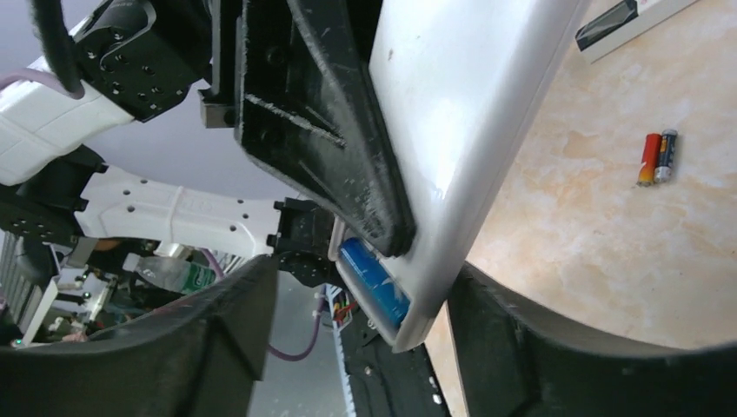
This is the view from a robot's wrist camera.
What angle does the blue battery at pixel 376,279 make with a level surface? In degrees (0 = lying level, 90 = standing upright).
21°
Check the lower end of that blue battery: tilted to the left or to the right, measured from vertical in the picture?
To the right
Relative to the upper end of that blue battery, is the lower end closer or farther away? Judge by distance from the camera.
Closer
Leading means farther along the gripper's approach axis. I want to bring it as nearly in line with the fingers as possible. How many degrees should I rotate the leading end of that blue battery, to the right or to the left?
Turn it 34° to the right
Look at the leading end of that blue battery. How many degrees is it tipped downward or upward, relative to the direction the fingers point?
0°
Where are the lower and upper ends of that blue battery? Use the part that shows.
407,319 and 345,240
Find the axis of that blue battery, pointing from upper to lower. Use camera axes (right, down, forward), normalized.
(0.56, 0.63, -0.54)
